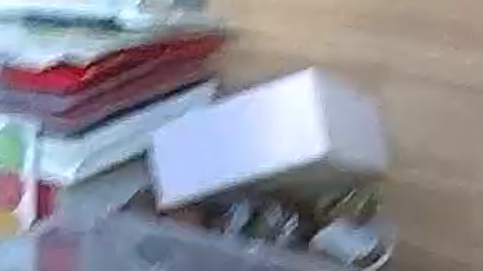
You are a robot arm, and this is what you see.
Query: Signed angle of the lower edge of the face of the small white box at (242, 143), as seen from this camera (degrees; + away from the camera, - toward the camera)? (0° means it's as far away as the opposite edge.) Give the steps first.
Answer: Normal (right, down, forward): (-0.46, -0.04, -0.88)
Result: -2
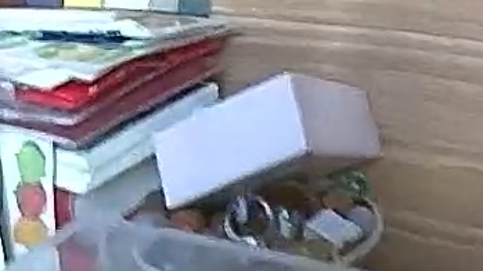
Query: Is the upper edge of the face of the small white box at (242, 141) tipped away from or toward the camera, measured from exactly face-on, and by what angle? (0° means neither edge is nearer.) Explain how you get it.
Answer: Normal (right, down, forward): (-0.53, 0.02, -0.85)
Result: Toward the camera by 2°.
